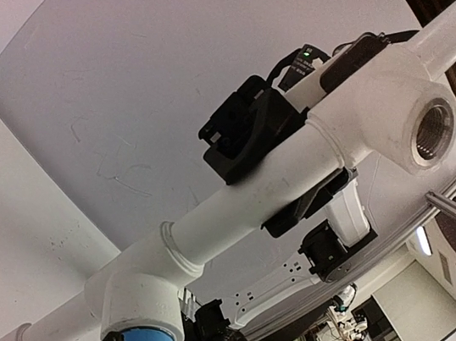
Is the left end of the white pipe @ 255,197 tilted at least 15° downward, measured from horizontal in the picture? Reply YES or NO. YES
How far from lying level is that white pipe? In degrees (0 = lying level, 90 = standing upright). 88°
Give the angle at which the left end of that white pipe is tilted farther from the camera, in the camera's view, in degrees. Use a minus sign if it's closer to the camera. 4
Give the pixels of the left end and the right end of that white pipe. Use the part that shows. 180,252 and 327,140
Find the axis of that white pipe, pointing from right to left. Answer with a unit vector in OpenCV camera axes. x=-0.78, y=0.62, z=0.08
